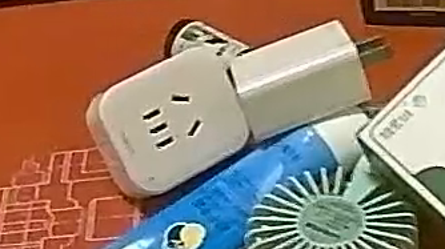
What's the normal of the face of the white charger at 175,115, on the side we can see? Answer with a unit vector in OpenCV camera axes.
[0.34, -0.12, -0.93]
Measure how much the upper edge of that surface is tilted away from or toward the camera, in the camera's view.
8° away.
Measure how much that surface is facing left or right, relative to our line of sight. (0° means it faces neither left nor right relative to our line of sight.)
17° right.
